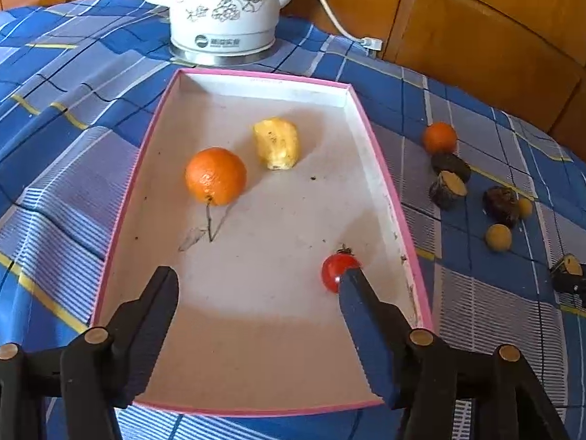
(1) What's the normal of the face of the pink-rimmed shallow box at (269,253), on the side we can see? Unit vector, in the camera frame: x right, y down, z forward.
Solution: (0.18, -0.58, -0.79)
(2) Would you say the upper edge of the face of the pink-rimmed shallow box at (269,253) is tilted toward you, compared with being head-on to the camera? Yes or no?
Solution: no
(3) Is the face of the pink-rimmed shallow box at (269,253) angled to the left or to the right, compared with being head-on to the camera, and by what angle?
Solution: to the right by 8 deg
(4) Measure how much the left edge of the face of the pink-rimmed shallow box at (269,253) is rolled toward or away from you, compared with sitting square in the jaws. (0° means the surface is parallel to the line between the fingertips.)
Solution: toward me by 5 deg
